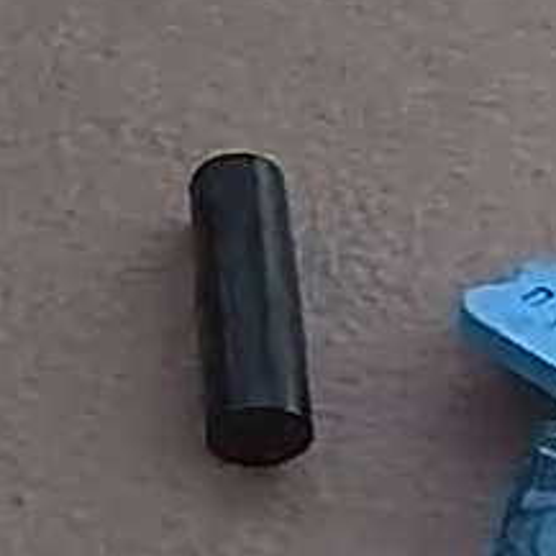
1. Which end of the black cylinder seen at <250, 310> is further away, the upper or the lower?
The upper end
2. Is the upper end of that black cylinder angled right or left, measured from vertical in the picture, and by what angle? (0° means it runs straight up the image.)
5 degrees left
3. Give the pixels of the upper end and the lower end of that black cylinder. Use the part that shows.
<236, 151> and <261, 470>
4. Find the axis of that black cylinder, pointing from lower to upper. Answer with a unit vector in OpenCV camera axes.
x=-0.07, y=-0.80, z=0.60
